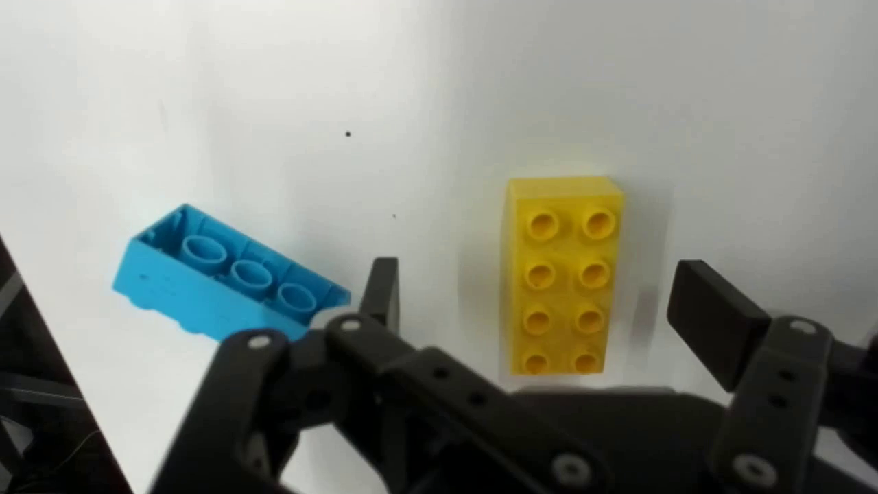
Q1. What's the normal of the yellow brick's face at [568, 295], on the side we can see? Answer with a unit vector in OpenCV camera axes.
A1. (-0.03, 0.40, -0.92)

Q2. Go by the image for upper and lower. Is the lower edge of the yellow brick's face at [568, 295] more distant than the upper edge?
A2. Yes.

